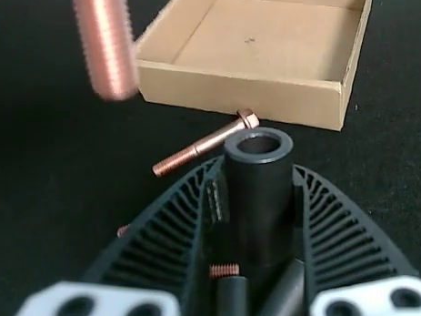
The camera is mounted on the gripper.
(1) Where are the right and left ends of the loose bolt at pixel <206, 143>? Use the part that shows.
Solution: <255, 114> and <154, 174>
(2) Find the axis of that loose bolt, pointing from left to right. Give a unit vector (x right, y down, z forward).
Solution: x=0.85, y=-0.51, z=0.17
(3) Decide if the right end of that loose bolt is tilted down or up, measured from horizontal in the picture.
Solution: up
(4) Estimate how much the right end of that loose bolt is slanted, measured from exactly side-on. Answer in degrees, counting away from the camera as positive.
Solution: 11
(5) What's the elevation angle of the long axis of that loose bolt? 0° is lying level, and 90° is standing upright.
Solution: 1 degree
